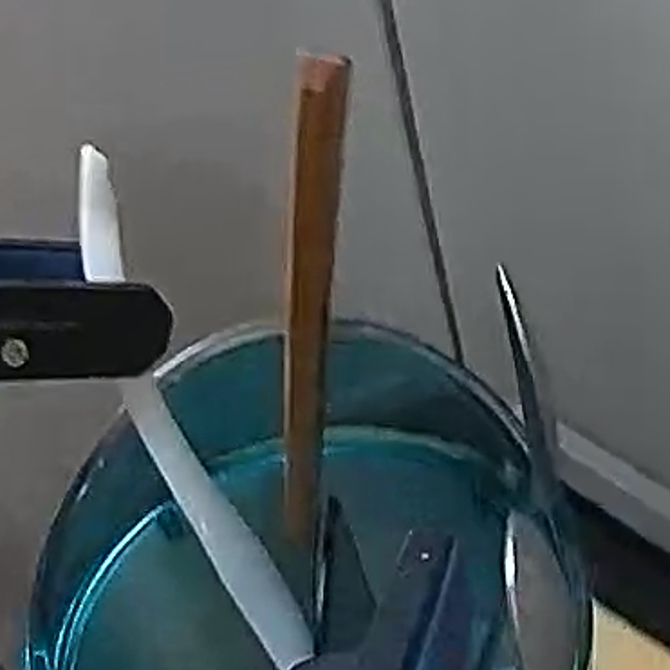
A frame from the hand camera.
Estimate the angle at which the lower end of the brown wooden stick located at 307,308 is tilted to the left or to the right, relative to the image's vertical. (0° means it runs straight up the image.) Left by 3 degrees
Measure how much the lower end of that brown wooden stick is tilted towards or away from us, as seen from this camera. Away by 21 degrees
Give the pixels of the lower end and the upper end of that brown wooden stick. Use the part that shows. 299,562 and 326,55
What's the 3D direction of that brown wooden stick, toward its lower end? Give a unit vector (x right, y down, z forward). (-0.06, 0.93, 0.37)
